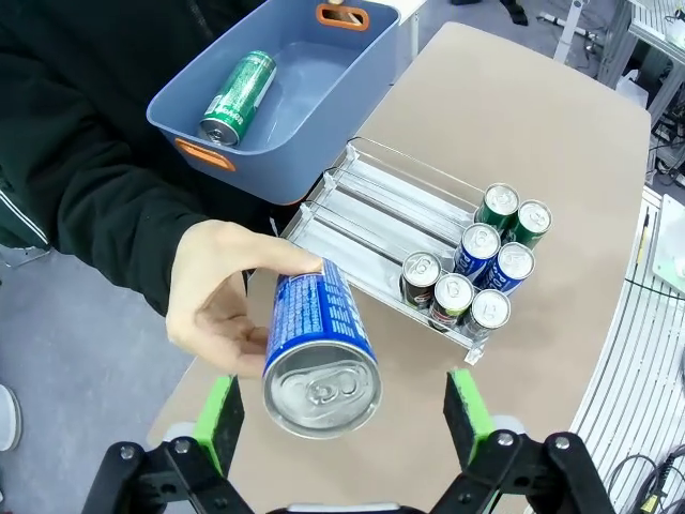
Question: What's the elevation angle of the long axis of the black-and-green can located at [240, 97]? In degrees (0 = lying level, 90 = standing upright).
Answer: 2 degrees

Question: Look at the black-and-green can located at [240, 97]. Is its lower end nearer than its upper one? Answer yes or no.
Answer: yes

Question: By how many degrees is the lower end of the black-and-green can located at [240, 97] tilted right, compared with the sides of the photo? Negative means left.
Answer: -29

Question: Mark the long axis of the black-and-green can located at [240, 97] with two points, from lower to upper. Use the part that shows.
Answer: [216, 143] and [265, 53]

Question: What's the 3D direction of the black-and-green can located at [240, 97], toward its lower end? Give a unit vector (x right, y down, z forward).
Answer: (-0.23, 0.90, -0.37)

